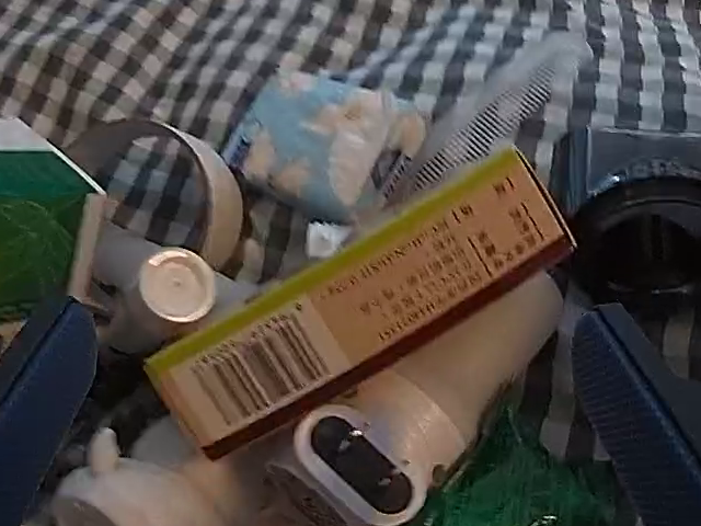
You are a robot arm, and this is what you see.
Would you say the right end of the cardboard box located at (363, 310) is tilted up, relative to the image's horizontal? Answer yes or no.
Yes.

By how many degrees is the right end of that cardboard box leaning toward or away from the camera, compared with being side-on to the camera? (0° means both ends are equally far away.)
4 deg toward the camera.

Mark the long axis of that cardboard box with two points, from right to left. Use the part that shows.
(545, 190) and (174, 418)

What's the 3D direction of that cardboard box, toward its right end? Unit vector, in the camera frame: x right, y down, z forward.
x=0.85, y=-0.53, z=-0.03

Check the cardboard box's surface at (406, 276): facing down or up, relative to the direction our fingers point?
Up.

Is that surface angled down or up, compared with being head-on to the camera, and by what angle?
7 deg down.

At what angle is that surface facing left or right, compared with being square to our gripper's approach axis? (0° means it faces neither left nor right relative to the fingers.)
2 deg left.

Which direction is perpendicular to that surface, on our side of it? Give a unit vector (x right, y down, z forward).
x=0.00, y=0.10, z=-0.99

